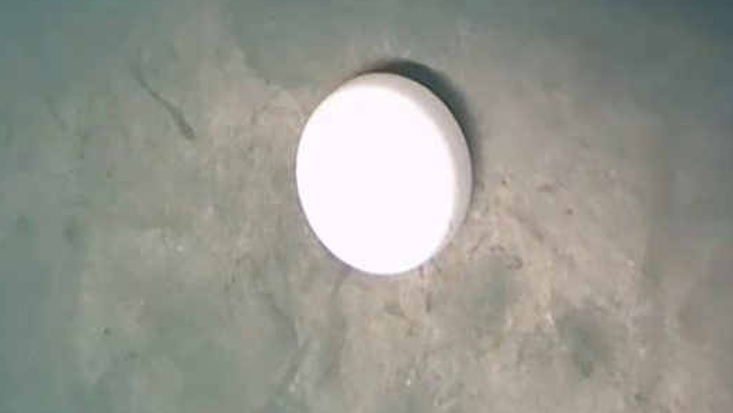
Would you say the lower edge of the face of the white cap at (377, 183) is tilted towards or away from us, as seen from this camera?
Away from us
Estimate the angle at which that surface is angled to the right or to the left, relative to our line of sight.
22° to the left
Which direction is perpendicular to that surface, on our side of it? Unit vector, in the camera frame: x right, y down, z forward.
x=-0.38, y=0.21, z=-0.90
